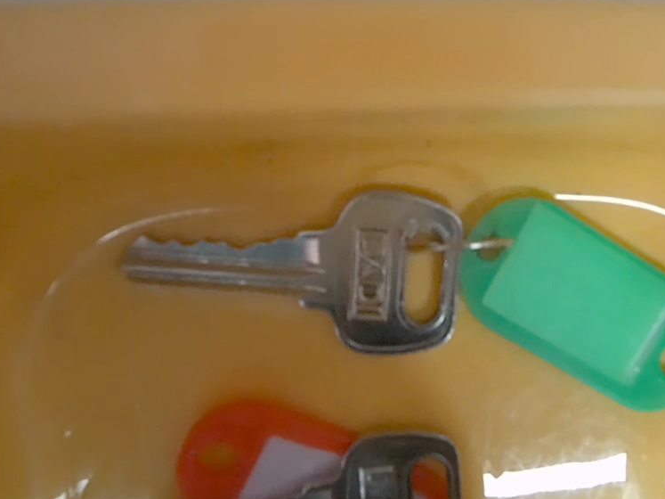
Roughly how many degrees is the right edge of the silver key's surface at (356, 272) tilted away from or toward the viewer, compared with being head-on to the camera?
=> 2 deg toward
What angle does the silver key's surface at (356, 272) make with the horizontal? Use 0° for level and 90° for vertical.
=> 3 deg
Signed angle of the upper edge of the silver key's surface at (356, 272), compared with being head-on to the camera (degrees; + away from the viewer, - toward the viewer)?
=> -15
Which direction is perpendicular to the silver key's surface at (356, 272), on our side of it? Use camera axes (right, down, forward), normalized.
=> (-0.07, 0.23, -0.97)
